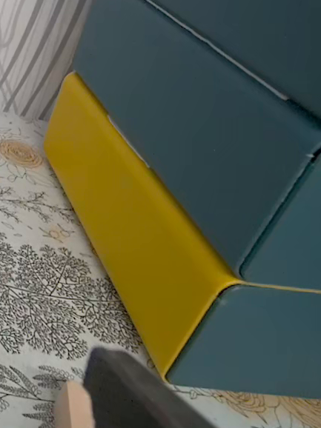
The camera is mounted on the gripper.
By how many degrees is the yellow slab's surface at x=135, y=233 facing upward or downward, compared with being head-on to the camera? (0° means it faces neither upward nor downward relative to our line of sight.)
Up by 3 degrees.
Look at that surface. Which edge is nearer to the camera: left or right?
Right.
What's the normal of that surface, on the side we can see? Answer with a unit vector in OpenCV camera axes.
x=-0.82, y=-0.04, z=-0.58
